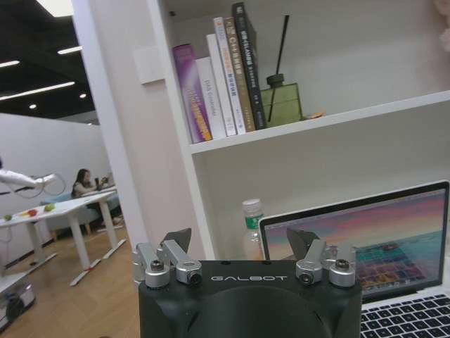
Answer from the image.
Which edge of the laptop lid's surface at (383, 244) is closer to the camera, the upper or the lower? The upper edge.
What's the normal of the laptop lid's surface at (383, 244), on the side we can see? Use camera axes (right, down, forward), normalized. (0.05, 0.31, -0.95)
